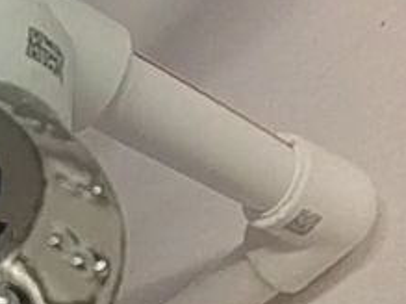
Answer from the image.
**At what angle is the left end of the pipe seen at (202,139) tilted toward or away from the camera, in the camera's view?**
38° toward

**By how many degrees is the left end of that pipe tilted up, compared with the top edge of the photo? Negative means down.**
31

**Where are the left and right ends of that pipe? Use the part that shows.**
(116,88) and (288,191)

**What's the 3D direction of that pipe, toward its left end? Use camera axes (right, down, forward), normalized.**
[-0.69, -0.40, -0.61]

